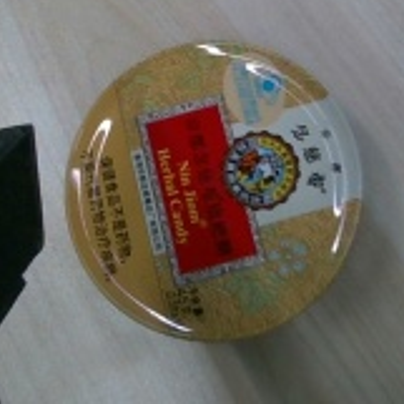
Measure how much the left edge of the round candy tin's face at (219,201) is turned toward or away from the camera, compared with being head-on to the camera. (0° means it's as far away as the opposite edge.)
4° away
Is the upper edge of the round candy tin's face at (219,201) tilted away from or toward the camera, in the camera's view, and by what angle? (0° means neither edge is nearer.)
3° away
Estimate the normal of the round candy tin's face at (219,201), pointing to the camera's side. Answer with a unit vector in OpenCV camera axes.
x=-0.10, y=-0.05, z=-0.99
